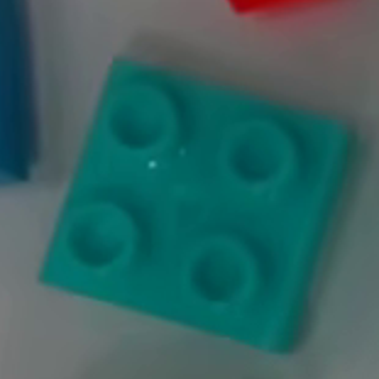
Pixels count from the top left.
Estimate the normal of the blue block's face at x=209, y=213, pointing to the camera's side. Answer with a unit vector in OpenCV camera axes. x=-0.31, y=-0.17, z=-0.94
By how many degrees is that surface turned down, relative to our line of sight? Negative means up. -10
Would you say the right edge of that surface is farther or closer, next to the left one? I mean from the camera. Closer
